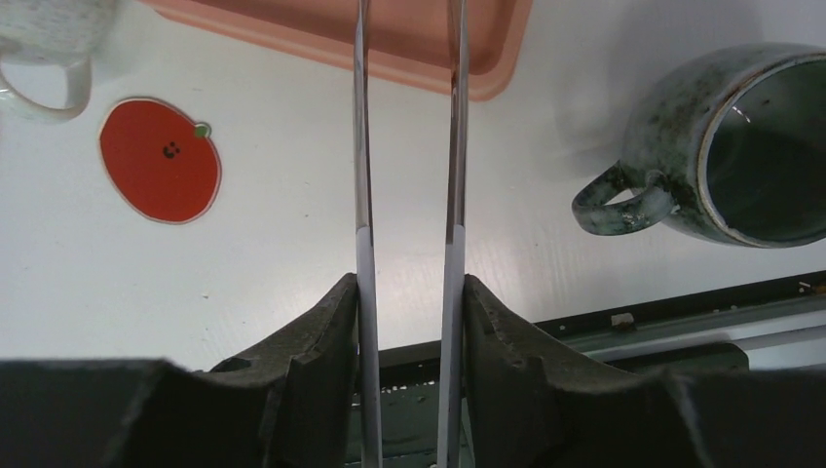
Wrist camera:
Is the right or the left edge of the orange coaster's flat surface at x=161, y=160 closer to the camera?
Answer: the right edge
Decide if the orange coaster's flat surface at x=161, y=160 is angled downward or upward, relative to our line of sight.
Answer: downward
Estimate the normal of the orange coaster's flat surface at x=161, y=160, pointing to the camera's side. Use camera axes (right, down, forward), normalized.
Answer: x=-0.10, y=0.27, z=-0.96
